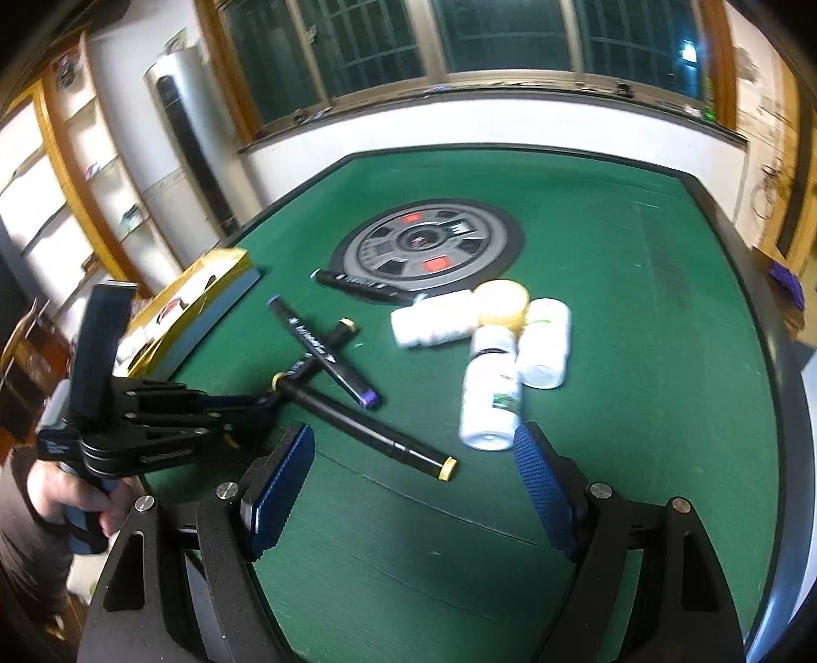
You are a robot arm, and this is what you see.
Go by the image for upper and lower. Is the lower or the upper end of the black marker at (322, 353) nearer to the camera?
Lower.
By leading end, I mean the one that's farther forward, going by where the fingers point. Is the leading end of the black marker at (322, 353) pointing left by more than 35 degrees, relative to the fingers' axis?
Yes.
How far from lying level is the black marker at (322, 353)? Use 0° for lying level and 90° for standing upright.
5 degrees.
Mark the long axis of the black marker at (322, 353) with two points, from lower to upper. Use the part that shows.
(376, 406) and (271, 298)
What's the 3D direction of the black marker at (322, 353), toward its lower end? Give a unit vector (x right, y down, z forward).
(0.68, 0.48, -0.55)
